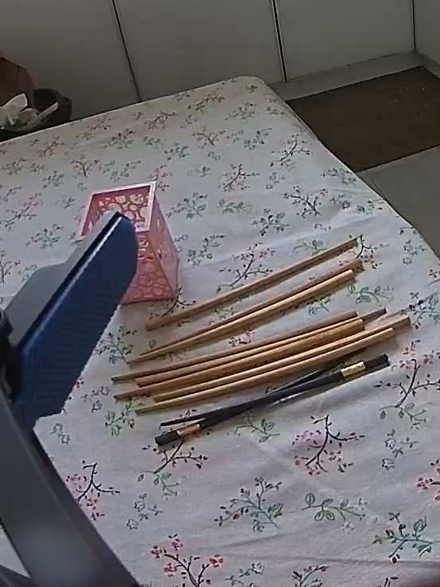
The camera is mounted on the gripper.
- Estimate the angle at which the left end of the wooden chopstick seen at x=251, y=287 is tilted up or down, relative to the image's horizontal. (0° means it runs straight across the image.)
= 22° down
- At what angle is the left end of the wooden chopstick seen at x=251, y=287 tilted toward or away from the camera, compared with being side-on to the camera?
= 5° toward
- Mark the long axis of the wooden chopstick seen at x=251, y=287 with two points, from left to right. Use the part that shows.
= x=145, y=328 and x=356, y=241
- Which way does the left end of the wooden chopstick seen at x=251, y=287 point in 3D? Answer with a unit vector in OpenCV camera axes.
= (-0.92, 0.39, -0.02)
